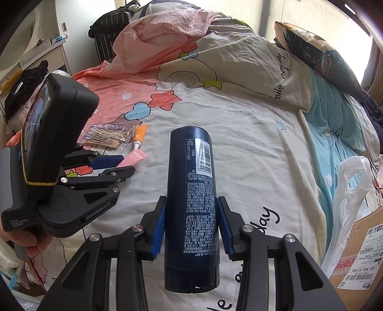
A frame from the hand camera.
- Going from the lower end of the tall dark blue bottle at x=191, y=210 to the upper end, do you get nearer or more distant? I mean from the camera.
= More distant.
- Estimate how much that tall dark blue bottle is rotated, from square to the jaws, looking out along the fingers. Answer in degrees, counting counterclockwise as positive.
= -2
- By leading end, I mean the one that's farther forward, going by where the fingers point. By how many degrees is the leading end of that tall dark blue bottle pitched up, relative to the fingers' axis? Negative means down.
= 47
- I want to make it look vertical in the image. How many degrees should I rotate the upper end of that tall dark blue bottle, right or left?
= Turn it 1° left.
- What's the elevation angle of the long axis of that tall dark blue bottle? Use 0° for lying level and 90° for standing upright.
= 4°.
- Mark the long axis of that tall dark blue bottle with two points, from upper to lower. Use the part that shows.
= x=193, y=126 and x=188, y=293
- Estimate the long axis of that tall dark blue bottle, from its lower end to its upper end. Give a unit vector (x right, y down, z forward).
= [0.02, -0.85, 0.52]
